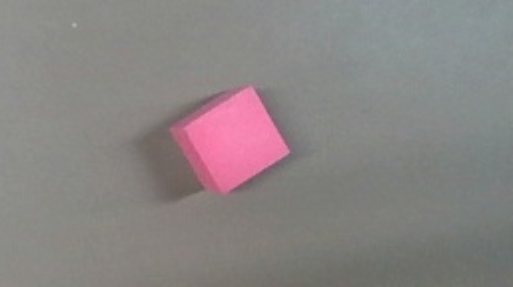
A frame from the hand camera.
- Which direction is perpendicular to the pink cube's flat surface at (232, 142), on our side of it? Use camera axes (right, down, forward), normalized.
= [0.27, 0.02, -0.96]
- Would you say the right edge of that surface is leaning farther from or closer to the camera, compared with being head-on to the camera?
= Farther.
